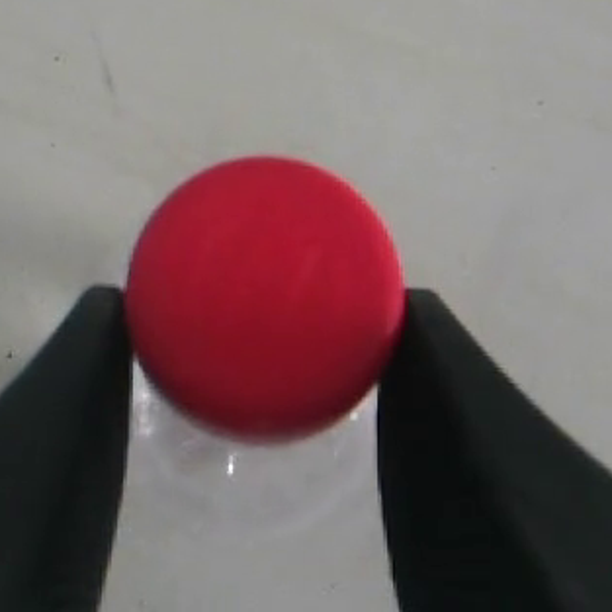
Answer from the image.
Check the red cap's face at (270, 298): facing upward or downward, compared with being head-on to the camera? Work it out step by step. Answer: Normal (right, down, forward): [0.08, -0.23, -0.97]
Result: up
